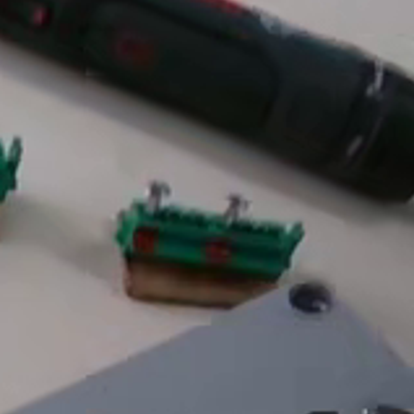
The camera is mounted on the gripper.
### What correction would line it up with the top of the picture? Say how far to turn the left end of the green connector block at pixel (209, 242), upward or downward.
turn it downward by 8°

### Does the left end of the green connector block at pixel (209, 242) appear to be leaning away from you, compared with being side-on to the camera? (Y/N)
N

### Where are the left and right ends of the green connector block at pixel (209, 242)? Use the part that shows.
(117, 229) and (300, 254)

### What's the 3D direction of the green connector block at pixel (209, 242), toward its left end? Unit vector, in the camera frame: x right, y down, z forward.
(-0.93, -0.14, -0.34)

